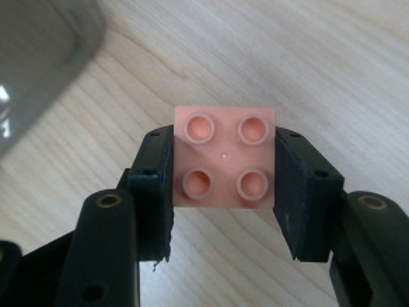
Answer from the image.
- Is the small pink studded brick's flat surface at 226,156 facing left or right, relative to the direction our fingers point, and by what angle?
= 3 degrees left.
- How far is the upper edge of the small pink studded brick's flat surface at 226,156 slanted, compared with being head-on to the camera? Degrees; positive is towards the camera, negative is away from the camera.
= 2
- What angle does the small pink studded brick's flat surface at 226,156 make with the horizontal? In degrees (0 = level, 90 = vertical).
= 6 degrees.
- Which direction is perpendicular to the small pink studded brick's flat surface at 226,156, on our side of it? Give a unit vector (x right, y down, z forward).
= [0.00, 0.03, -1.00]
